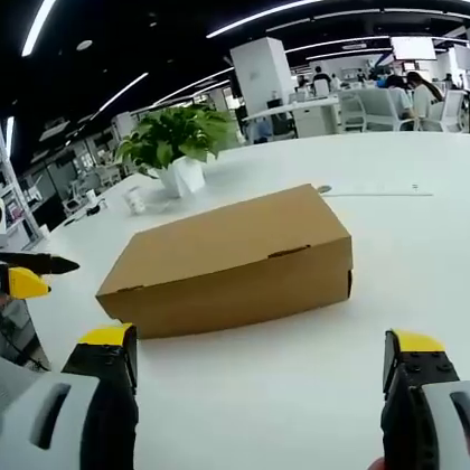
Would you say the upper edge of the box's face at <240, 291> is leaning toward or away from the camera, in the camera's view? toward the camera
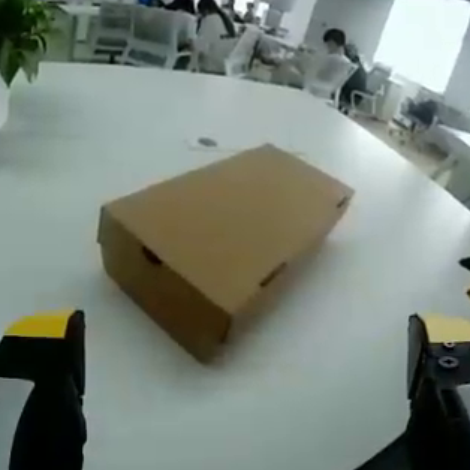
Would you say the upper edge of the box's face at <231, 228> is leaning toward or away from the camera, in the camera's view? away from the camera
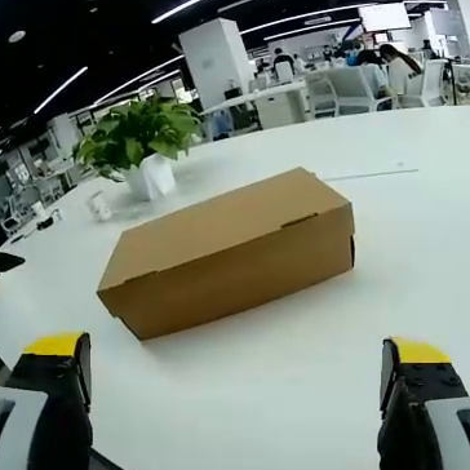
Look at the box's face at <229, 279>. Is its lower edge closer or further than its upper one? further
